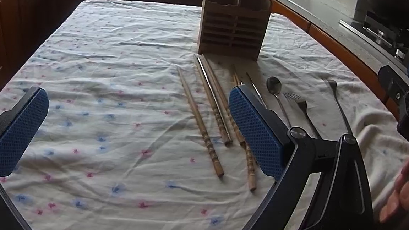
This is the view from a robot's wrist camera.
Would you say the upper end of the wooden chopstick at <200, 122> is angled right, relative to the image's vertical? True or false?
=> False
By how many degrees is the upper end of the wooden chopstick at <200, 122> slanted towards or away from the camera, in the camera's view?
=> Away by 42°
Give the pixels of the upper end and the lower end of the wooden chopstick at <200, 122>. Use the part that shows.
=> <177, 67> and <221, 177>
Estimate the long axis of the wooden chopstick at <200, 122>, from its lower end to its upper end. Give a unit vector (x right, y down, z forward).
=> x=-0.32, y=-0.70, z=0.63
